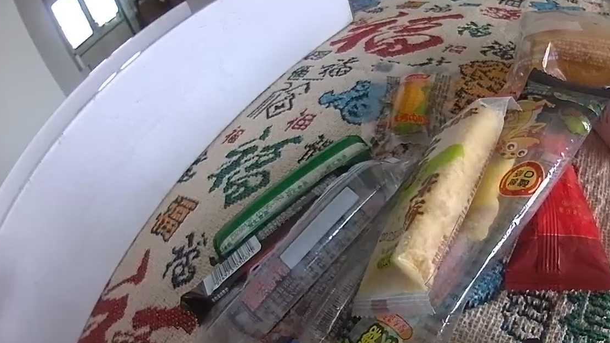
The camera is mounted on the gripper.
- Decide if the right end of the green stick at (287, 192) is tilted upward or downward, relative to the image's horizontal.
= Up
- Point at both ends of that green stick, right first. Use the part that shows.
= (364, 138) and (213, 251)
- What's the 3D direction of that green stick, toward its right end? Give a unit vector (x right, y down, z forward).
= (0.81, -0.57, 0.16)
